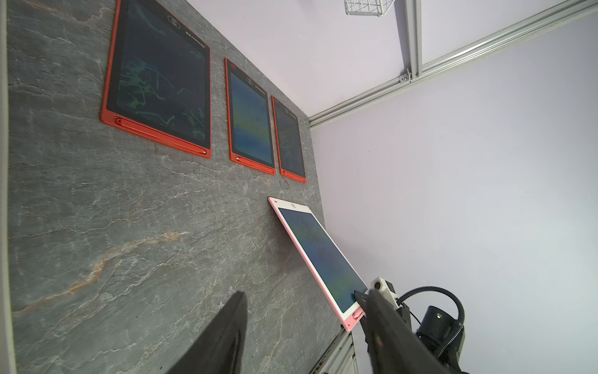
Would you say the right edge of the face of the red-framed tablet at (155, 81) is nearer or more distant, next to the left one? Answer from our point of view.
More distant.
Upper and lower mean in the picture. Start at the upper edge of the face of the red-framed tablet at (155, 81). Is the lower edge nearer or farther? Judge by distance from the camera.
Nearer.
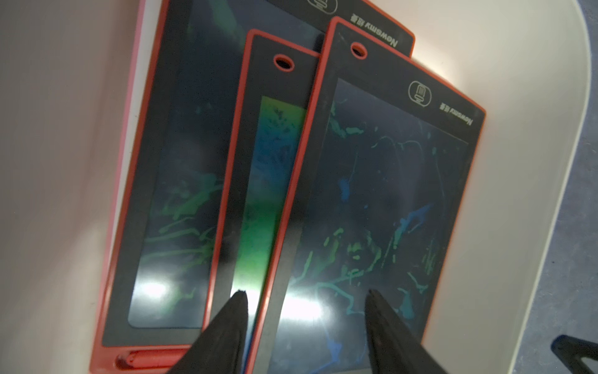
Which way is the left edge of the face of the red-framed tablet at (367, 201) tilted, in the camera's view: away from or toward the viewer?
Toward.
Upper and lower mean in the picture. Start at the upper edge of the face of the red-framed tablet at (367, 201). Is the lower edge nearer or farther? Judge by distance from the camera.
Farther.
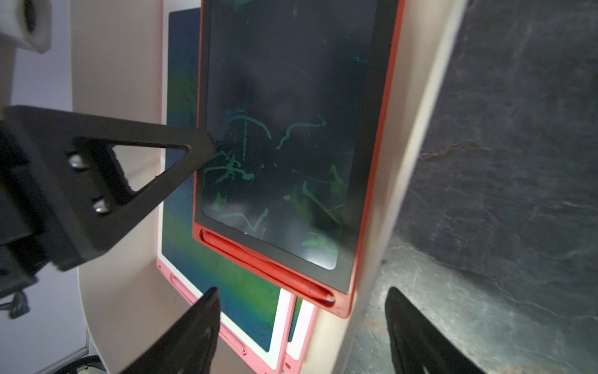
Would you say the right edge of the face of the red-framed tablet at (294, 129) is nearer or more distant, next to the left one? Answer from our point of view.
Nearer.
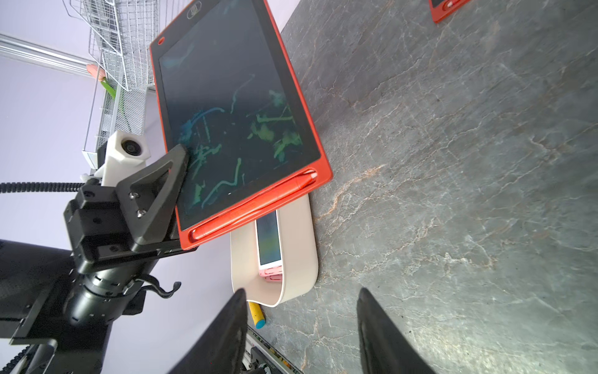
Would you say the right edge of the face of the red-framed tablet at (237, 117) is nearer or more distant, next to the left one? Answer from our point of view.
Nearer.
